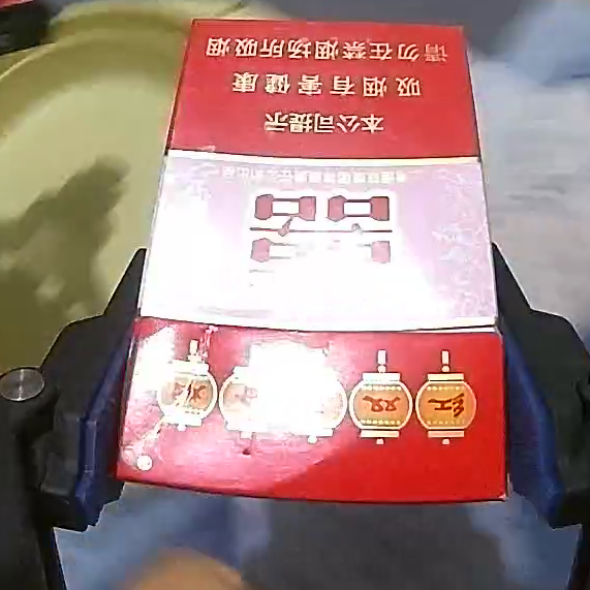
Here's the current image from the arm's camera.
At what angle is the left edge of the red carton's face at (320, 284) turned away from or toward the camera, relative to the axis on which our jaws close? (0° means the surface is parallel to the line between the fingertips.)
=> 0 deg.
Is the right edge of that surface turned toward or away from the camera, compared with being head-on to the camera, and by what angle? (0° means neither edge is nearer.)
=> 0 deg.
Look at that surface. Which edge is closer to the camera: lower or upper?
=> Lower.
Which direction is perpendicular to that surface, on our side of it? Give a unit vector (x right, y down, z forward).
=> x=-0.03, y=-0.34, z=-0.94
